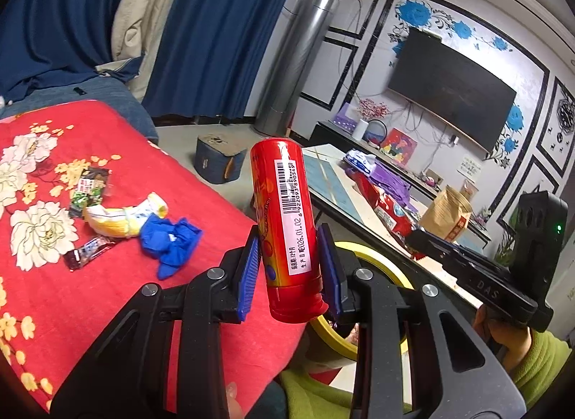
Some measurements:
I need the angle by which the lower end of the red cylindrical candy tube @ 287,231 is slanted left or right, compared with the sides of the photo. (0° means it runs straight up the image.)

Right by 8°

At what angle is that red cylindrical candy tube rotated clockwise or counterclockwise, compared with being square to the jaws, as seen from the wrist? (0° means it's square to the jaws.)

Counterclockwise by 9°

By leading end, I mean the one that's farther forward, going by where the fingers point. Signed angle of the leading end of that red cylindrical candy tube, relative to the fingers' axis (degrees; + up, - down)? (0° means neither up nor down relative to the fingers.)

61

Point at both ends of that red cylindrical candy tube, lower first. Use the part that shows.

301,323 and 275,137

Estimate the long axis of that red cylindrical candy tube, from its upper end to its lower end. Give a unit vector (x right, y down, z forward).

(0.14, 0.99, -0.10)

